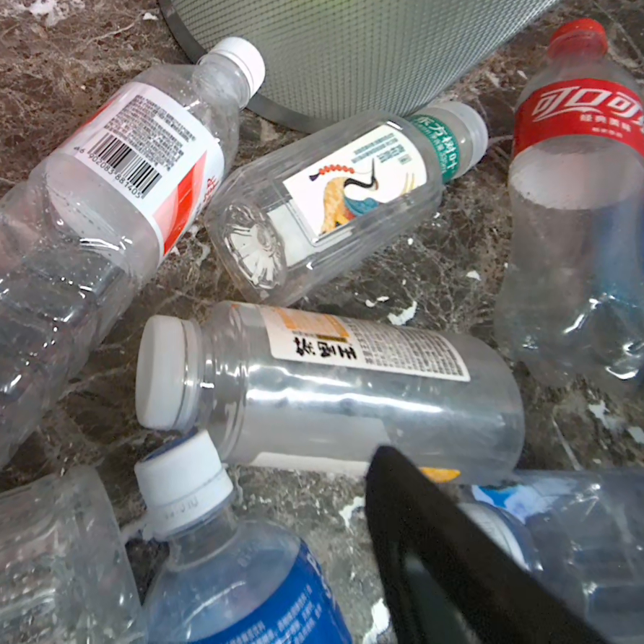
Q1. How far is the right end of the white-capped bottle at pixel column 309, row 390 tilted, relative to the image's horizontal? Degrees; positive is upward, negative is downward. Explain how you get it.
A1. Ends: right column 523, row 409; left column 137, row 375
Result: -5

